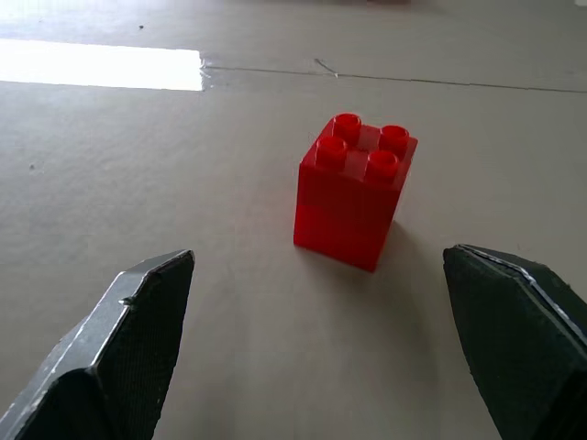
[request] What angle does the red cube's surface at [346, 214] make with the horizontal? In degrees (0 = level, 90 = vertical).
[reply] 84 degrees
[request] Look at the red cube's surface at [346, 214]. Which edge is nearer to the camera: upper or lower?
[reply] the upper edge
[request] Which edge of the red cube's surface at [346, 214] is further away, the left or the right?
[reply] the left edge
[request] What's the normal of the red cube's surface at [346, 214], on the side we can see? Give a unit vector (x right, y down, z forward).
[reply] x=-0.37, y=0.58, z=-0.72
